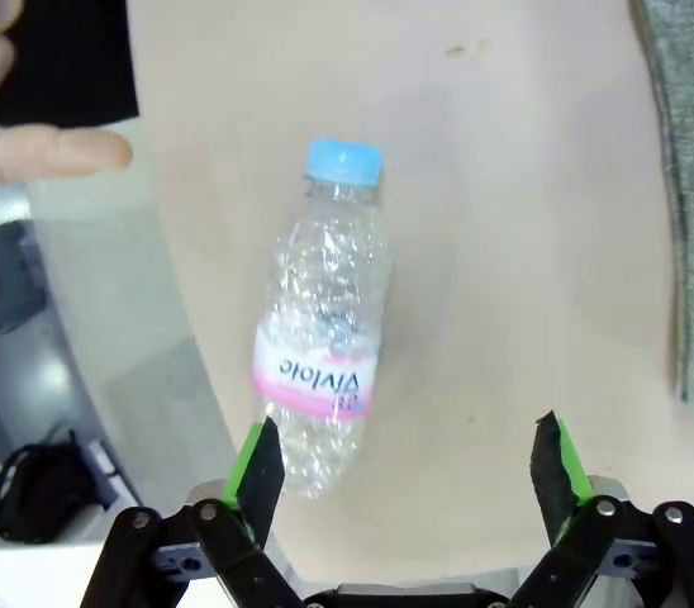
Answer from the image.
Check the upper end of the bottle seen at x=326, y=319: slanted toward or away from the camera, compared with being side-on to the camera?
toward the camera
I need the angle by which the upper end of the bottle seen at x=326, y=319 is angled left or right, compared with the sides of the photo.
6° right
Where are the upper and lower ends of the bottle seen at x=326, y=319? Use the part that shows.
x=347, y=142 and x=311, y=497
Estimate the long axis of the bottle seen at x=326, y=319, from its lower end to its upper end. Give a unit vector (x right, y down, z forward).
(0.11, -0.97, -0.20)
